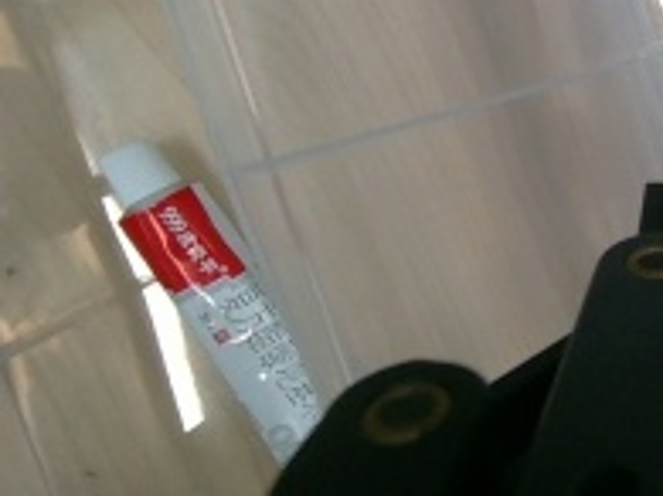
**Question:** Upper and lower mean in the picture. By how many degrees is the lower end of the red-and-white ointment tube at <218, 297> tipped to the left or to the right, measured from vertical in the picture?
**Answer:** to the right by 33 degrees

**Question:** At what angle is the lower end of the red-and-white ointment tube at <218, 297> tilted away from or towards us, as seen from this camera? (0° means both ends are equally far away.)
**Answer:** away from us by 7 degrees

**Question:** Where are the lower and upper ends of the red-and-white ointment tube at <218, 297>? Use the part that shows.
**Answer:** <311, 441> and <122, 147>

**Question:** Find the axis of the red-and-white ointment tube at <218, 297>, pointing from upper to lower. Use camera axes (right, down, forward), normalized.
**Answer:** [0.49, 0.86, 0.13]

